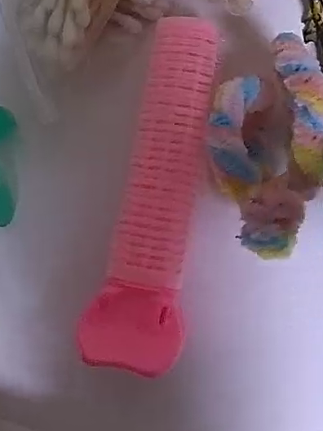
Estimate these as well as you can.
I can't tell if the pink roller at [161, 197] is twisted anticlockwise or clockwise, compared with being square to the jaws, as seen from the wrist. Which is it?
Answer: clockwise
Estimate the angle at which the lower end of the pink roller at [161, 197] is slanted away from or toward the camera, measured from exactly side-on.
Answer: toward the camera by 10 degrees
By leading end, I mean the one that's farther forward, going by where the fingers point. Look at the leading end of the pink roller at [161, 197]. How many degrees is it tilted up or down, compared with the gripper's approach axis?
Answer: up by 45 degrees
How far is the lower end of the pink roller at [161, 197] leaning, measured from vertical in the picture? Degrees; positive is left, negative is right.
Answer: 11
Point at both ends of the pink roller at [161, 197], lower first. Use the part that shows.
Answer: [124, 372] and [191, 17]
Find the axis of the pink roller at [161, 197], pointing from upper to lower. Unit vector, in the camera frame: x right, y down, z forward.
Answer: [-0.17, 0.98, -0.12]
